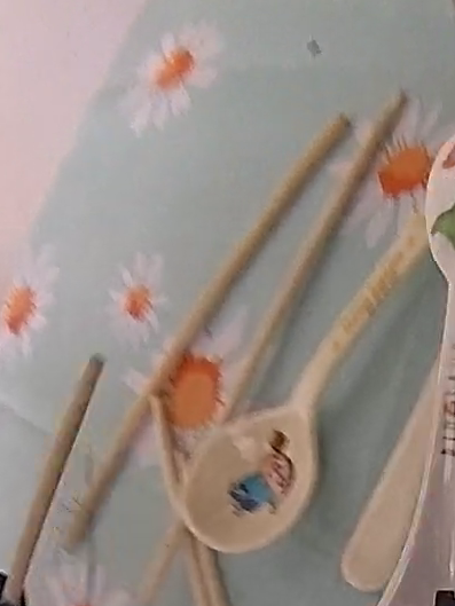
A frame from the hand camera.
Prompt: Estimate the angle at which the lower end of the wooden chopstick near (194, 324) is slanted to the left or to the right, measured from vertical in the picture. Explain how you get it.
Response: Ends: lower (66, 546); upper (345, 117)
Result: Left by 33°.

